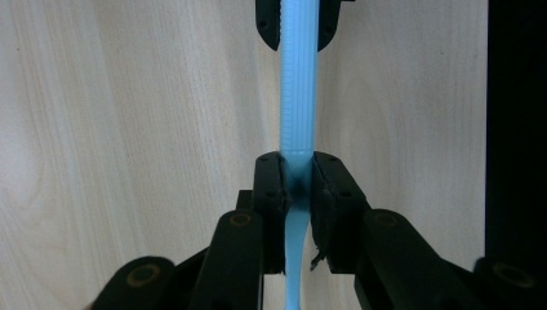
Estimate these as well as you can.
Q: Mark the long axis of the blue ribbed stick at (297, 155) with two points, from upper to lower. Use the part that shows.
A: (300, 0) and (293, 309)
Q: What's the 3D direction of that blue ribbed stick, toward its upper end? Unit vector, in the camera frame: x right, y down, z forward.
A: x=0.00, y=-0.96, z=-0.28
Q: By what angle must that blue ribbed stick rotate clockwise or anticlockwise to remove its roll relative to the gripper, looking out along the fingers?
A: 0 degrees
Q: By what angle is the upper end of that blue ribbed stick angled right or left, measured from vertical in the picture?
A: 1 degree right
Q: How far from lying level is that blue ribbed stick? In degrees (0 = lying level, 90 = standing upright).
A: 5 degrees
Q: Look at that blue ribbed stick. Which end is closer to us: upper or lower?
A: the upper end
